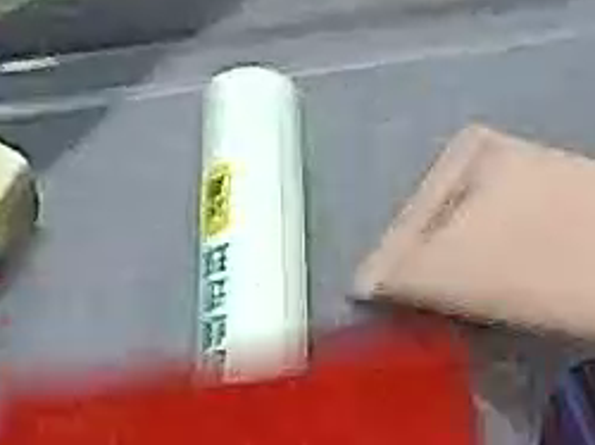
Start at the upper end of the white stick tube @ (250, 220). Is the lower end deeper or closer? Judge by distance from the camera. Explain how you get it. Ends: lower (253, 374); upper (247, 65)
Axis, upper to lower (right, down, forward): x=0.04, y=0.87, z=-0.50
Result: Closer
